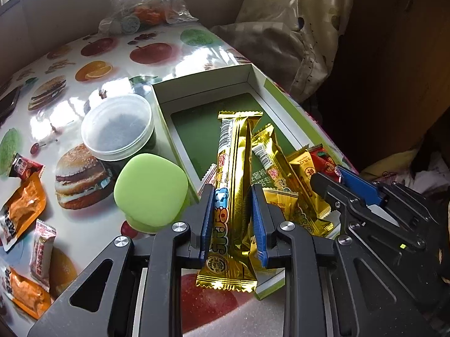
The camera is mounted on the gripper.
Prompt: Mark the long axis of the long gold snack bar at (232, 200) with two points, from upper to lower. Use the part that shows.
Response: (237, 110) and (225, 290)

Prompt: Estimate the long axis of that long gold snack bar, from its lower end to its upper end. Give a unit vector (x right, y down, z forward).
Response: (0.08, -0.93, 0.35)

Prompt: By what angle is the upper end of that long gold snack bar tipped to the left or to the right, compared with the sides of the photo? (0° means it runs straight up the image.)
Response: to the right by 4 degrees

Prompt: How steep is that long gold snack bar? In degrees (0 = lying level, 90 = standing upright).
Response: 7 degrees

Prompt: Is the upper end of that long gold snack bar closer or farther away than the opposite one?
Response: farther away

